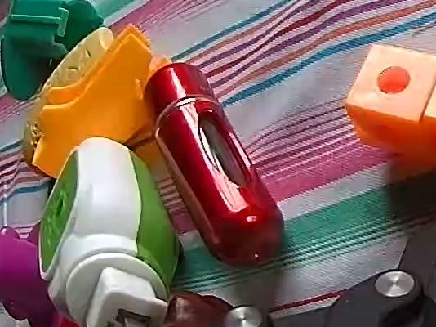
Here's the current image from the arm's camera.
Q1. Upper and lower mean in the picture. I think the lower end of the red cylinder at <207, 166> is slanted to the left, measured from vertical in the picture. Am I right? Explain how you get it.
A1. Ends: lower <258, 262>; upper <165, 65>
Result: no

